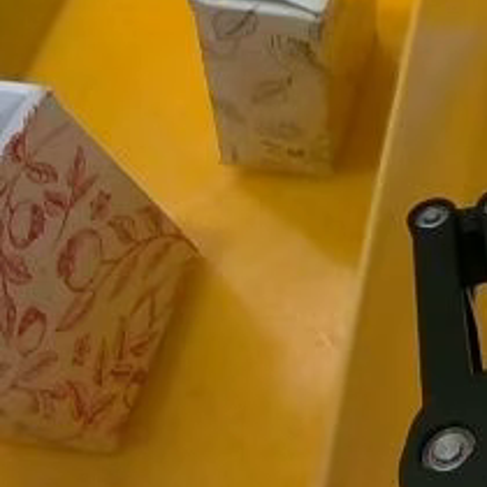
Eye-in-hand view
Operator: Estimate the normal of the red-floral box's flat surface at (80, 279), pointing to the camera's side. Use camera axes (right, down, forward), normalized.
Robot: [0.92, 0.13, -0.38]
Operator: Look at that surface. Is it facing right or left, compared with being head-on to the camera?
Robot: right
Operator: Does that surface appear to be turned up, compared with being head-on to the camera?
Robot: no
